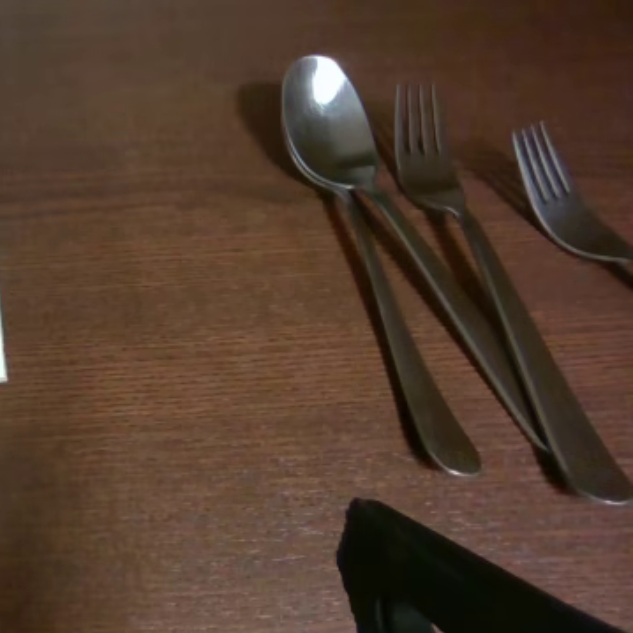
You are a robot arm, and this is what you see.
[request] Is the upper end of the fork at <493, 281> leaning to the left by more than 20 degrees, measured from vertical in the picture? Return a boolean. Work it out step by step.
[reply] Ends: upper <392, 91>; lower <612, 504>
Result: True
